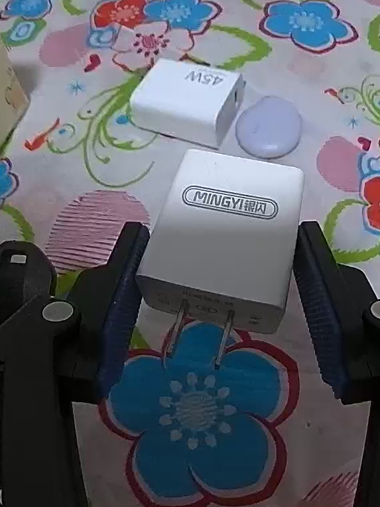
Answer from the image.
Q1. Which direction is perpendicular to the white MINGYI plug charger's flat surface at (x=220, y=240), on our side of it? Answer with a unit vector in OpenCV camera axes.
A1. (-0.07, -0.44, -0.90)

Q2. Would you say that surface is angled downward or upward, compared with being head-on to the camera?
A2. up

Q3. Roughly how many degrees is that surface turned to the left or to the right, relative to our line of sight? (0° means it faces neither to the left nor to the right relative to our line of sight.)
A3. 0°

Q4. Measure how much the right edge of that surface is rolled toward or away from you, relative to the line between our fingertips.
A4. 0°

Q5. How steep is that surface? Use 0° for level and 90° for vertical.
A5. 3°

